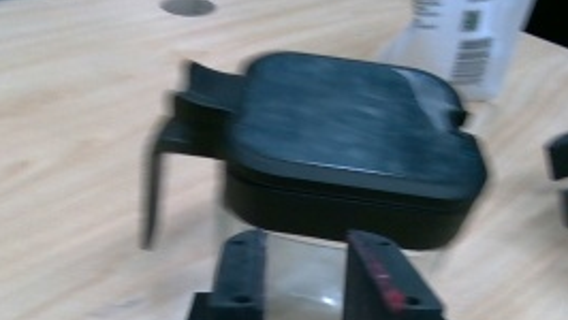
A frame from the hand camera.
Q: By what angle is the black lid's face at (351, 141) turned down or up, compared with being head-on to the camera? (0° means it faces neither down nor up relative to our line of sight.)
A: 55° up.
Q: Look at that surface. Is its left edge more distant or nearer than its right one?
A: Nearer.
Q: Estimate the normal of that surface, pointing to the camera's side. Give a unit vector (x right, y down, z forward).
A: [0.12, -0.79, -0.61]
